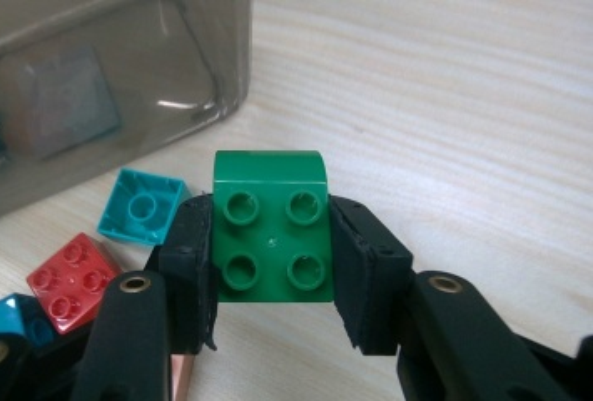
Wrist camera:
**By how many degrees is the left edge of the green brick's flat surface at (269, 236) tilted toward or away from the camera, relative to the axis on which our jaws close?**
2° away from the camera

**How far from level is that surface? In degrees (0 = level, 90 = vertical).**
15°

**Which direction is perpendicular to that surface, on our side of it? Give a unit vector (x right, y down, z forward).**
(0.12, -0.12, -0.99)

